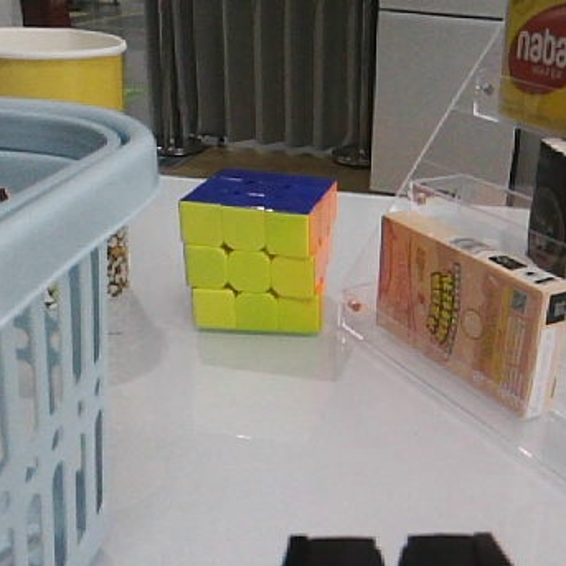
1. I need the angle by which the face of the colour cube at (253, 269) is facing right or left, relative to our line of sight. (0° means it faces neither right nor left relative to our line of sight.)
13 degrees left
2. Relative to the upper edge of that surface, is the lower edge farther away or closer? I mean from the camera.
farther away
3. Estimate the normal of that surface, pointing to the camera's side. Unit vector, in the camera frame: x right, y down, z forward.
(-0.19, 0.38, -0.91)
